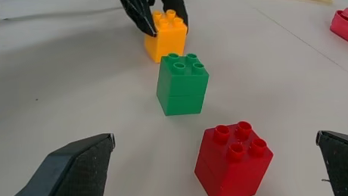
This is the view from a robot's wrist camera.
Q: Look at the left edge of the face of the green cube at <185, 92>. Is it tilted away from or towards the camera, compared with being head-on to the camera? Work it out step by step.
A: Normal (right, down, forward): x=0.27, y=0.56, z=-0.78
Result: Towards
